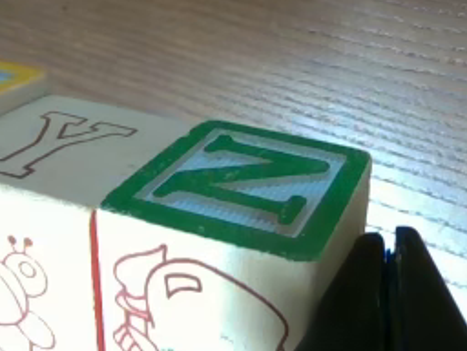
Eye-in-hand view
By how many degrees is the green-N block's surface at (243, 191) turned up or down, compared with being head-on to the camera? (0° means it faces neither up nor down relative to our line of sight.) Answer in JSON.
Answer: {"direction": "up", "degrees": 58}
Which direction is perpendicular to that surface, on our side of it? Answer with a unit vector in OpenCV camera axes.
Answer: [0.02, -0.86, -0.51]
